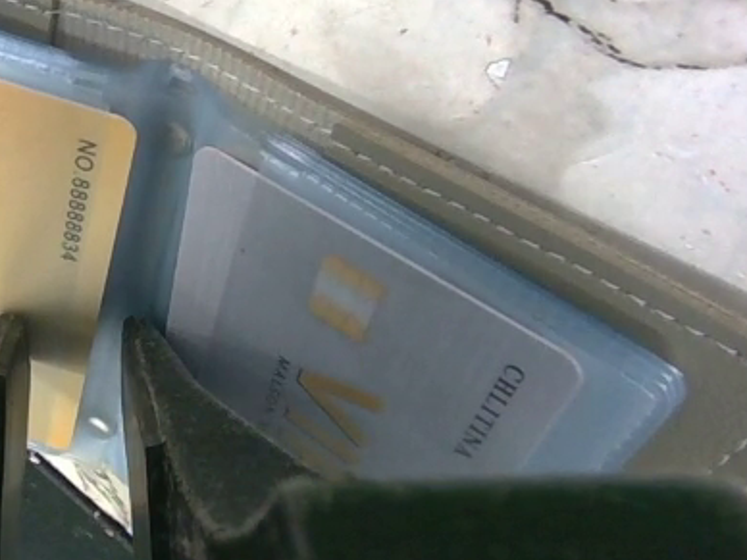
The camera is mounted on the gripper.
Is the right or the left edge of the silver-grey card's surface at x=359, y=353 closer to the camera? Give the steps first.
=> Normal (right, down, forward): x=-0.37, y=0.47, z=-0.80
Result: the right edge
